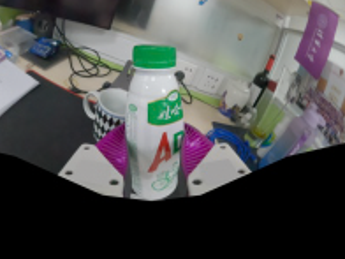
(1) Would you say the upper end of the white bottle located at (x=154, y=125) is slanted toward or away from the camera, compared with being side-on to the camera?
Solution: Toward
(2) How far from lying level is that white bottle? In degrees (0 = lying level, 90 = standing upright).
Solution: 65°
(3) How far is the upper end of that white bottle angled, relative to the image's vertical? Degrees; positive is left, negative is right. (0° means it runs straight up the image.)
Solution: 0
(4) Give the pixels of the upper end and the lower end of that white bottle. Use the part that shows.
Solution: (x=154, y=46) and (x=154, y=199)
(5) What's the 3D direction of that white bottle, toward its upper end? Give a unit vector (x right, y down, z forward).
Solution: [0.03, -0.89, -0.46]
